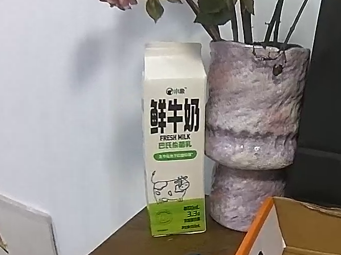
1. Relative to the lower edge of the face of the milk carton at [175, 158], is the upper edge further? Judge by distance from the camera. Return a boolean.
false
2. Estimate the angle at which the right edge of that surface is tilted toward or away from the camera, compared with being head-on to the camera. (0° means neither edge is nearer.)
away from the camera by 8 degrees
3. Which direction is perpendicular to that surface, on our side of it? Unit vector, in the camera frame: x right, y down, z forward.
x=0.11, y=0.25, z=-0.96
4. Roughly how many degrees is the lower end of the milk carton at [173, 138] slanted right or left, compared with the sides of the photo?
right by 1 degree
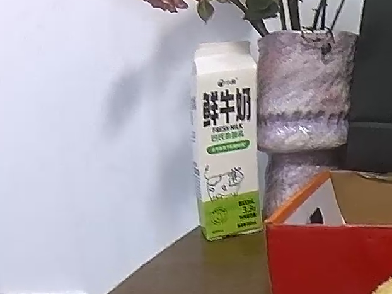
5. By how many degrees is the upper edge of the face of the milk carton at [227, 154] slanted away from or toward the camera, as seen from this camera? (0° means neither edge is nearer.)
toward the camera by 5 degrees
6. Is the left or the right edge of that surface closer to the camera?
the left edge
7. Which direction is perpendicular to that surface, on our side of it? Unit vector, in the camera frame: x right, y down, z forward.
x=0.11, y=0.06, z=-0.99
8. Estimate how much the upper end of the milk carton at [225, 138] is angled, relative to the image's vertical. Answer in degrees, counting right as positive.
0
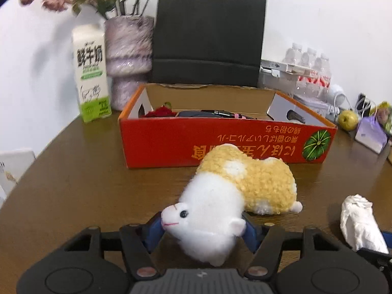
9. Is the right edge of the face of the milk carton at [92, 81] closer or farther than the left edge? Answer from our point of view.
farther
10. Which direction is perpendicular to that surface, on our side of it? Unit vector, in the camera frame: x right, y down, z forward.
x=0.65, y=0.39, z=-0.66
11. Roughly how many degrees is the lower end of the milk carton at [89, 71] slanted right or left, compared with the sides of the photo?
right by 5 degrees
